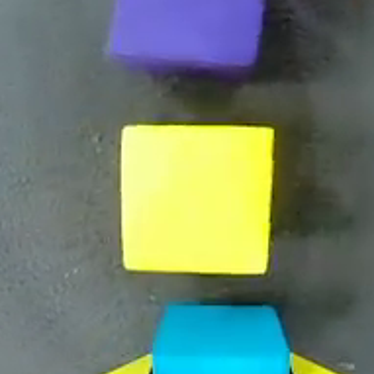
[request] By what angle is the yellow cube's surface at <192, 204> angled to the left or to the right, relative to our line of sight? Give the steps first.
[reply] Normal (right, down, forward): [-0.12, 0.13, -0.98]
Result: Left by 6°.
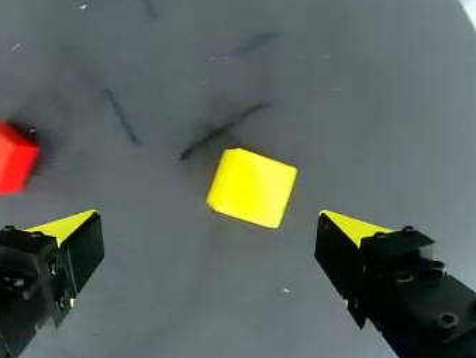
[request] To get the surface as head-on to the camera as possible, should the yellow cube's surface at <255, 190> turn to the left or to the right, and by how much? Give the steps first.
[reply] Normal (right, down, forward): [0.20, 0.05, -0.98]
Result: Turn it left by 15°.
